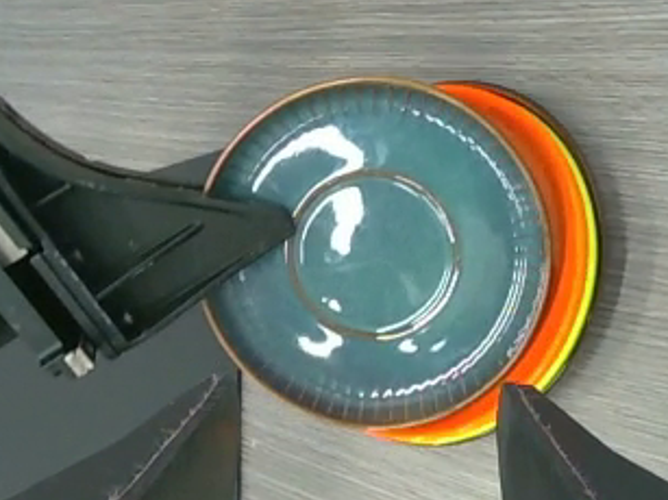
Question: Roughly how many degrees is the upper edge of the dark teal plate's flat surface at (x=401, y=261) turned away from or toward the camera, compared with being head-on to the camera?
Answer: 7 deg toward.

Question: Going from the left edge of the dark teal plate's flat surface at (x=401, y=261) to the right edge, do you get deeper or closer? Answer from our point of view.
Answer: Closer.

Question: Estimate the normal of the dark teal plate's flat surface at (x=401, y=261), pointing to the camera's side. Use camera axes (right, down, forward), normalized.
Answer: (-0.35, 0.10, -0.93)

